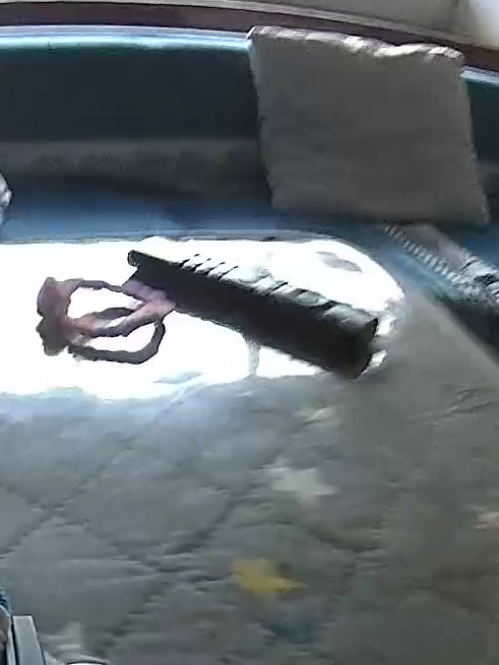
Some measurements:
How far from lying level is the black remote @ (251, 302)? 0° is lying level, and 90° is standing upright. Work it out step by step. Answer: Ends: right (372, 353); left (128, 255)
Axis, left to right (right, down, forward): [0.87, 0.35, -0.35]
Up: [0.14, -0.89, -0.44]
Result: 2 degrees
